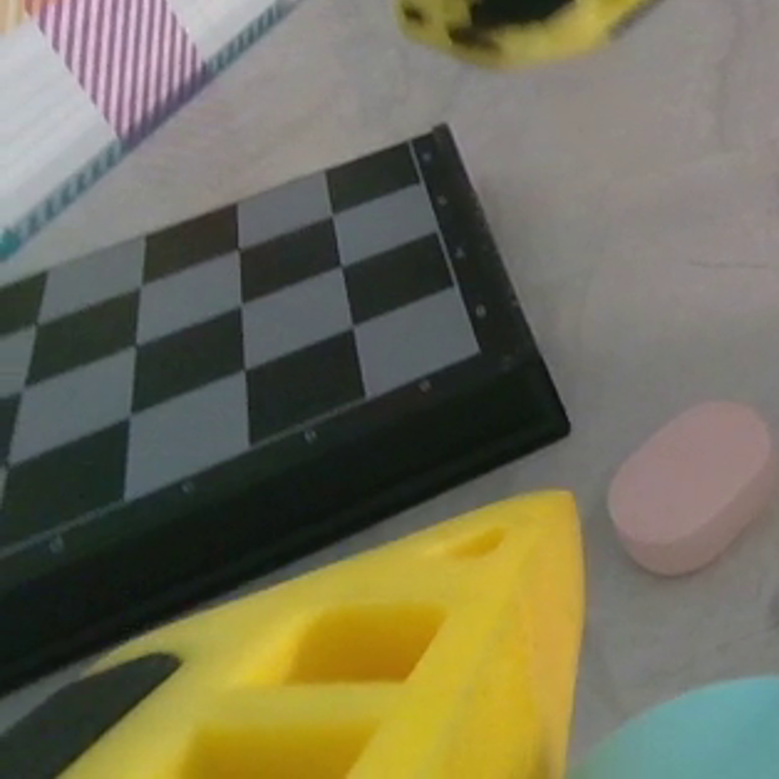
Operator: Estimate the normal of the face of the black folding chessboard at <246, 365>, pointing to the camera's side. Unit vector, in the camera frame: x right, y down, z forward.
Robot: [-0.38, -0.65, -0.66]
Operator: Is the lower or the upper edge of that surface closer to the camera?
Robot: The lower edge
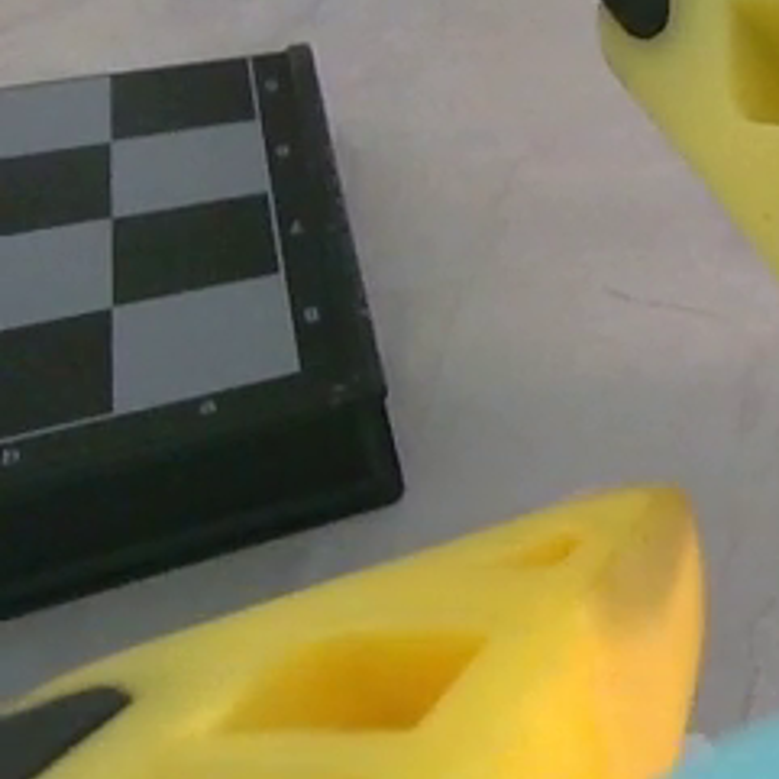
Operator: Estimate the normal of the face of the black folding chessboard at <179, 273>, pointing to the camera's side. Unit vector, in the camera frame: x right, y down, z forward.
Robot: [-0.14, -0.69, -0.71]
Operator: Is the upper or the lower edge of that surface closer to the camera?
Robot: The lower edge
